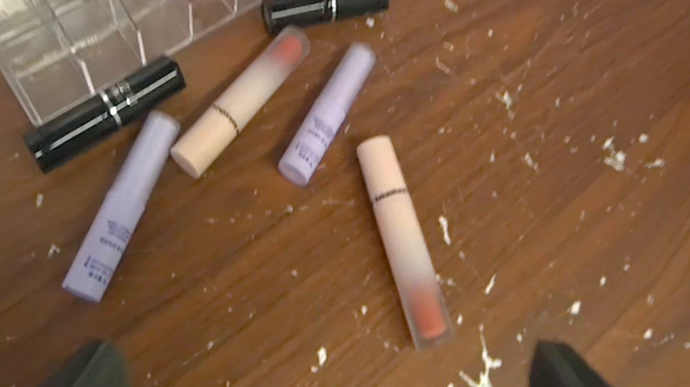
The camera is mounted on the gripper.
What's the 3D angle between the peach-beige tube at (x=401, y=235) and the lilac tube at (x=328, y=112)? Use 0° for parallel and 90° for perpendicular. 44 degrees
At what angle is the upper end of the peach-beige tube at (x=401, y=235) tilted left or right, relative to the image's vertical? left by 17 degrees
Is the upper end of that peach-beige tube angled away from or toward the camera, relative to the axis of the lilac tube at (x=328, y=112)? toward
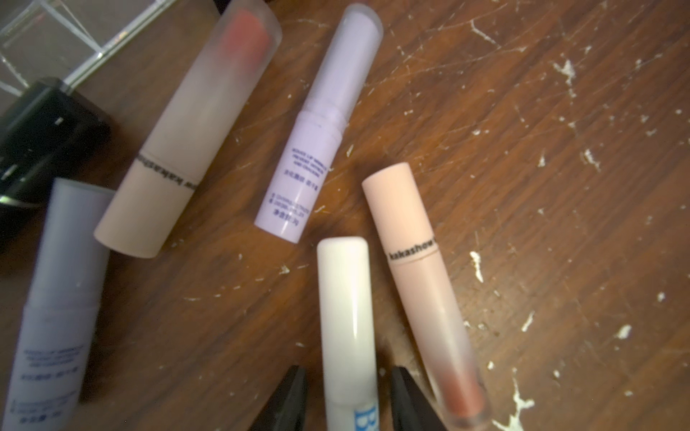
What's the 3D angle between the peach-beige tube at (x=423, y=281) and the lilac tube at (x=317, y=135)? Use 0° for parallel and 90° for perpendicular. 44 degrees
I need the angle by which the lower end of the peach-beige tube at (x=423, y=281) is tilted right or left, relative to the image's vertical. right by 18 degrees
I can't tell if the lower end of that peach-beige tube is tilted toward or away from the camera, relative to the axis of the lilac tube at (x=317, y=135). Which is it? away
